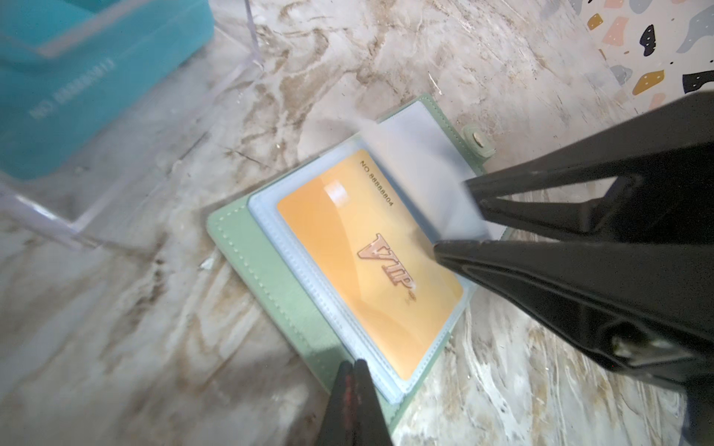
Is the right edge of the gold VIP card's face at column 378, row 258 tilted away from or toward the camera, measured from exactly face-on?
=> away
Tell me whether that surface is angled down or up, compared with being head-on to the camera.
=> up
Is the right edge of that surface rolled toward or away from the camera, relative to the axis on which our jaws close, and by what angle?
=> 24° away
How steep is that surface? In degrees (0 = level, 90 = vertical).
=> 1°
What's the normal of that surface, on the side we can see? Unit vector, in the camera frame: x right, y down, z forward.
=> (0.43, -0.33, -0.84)
